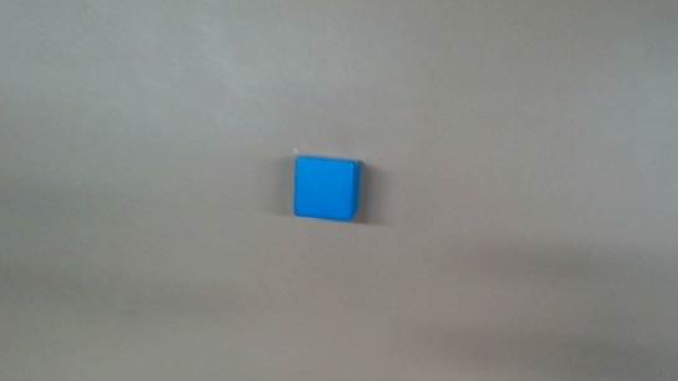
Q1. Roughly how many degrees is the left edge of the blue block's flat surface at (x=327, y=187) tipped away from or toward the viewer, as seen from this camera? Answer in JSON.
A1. {"direction": "away", "degrees": 9}

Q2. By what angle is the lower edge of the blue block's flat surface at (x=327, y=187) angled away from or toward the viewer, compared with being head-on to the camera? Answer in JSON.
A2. {"direction": "away", "degrees": 6}

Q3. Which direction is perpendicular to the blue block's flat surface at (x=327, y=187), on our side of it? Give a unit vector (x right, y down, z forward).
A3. x=-0.13, y=0.10, z=-0.99

